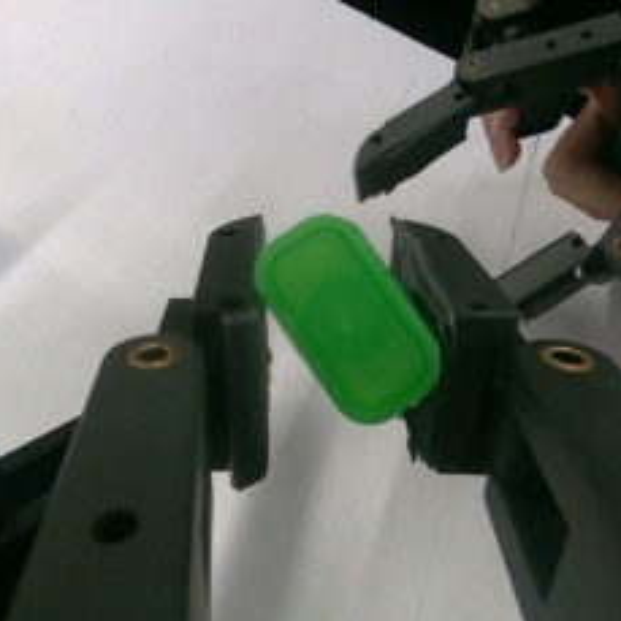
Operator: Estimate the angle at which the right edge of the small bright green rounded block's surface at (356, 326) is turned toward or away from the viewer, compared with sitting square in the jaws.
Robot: 3 degrees toward the viewer
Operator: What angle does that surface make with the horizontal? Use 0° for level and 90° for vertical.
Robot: 47 degrees
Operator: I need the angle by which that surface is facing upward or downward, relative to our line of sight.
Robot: 5 degrees downward
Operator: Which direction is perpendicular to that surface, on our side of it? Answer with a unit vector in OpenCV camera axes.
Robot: x=-0.02, y=0.06, z=-1.00
